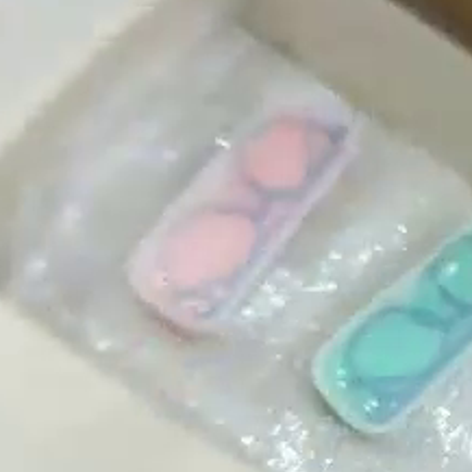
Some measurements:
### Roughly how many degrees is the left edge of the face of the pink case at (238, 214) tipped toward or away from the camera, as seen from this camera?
5 degrees toward the camera

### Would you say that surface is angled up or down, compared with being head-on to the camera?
up

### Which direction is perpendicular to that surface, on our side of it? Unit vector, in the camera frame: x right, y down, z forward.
(0.08, -0.36, -0.93)

